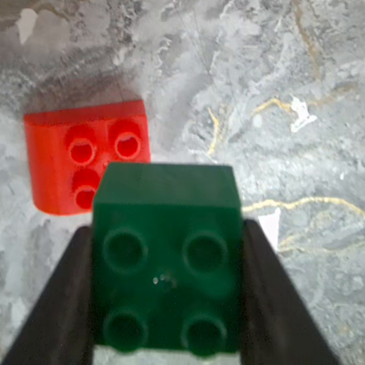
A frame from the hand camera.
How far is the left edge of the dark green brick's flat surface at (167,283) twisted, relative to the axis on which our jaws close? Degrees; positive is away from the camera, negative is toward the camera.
1
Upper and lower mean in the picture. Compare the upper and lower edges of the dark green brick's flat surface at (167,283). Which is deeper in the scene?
lower
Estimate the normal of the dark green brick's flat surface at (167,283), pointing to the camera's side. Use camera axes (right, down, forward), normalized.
x=0.01, y=0.32, z=-0.95
